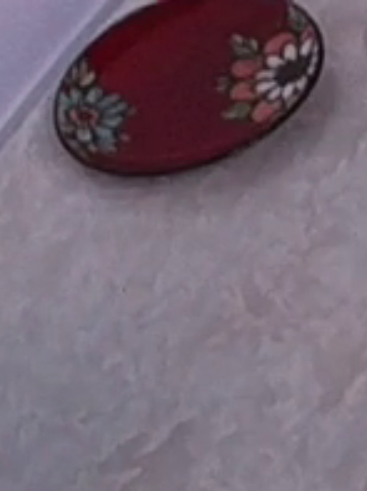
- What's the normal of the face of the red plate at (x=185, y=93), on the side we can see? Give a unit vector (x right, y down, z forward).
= x=-0.31, y=-0.56, z=-0.77
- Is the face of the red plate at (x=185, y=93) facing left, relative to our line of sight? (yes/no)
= Yes.
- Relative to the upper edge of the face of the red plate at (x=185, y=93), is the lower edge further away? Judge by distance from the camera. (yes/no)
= No.
